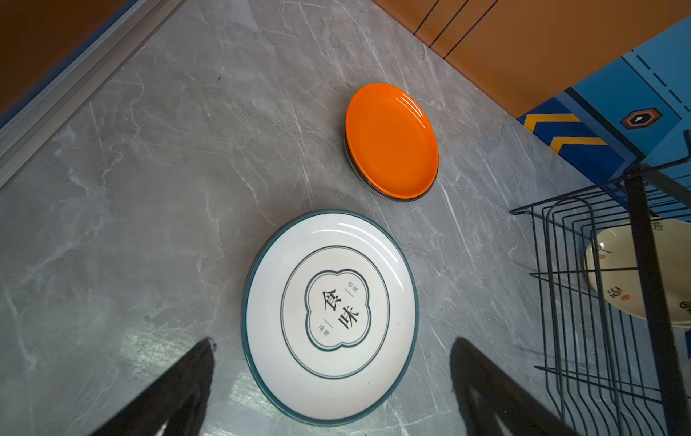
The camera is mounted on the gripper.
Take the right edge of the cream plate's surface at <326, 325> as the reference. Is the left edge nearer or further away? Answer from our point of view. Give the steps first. Normal (right, down, forward): [0.41, -0.23, -0.88]
Result: Nearer
